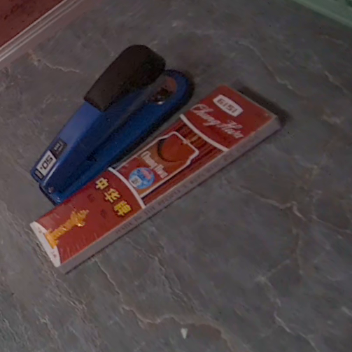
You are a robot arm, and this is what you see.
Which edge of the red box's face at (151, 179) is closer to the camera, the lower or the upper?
lower
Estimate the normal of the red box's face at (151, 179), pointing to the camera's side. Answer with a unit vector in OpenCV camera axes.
(-0.31, -0.46, -0.83)
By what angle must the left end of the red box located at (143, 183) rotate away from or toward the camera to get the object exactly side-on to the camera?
turn it away from the camera by 2 degrees
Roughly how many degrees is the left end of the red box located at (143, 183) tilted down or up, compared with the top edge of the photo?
down by 36 degrees
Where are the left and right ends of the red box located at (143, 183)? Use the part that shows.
(45, 253) and (258, 101)
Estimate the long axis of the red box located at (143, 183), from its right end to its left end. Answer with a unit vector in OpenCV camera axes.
(-0.76, 0.64, -0.07)
